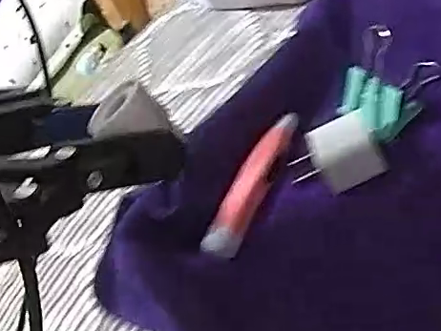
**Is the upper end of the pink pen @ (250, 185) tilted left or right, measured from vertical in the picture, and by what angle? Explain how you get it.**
Ends: upper (291, 112); lower (214, 258)
Result: Right by 28 degrees

